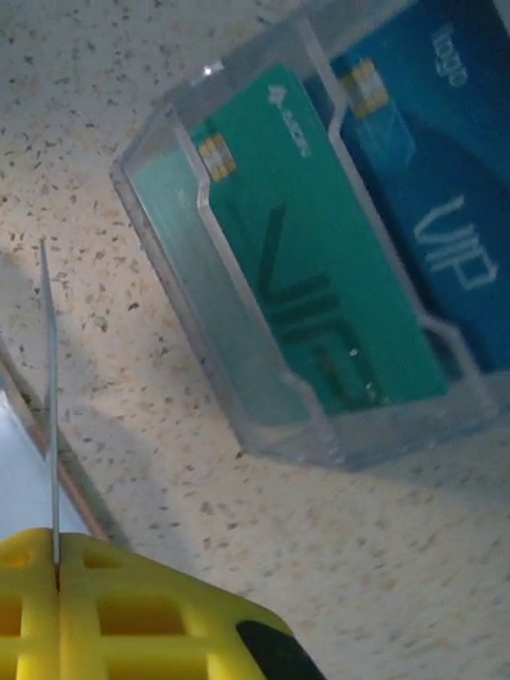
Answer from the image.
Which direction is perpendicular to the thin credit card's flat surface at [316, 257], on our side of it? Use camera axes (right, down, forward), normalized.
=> (-0.48, 0.35, -0.80)
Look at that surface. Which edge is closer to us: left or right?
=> The right edge.
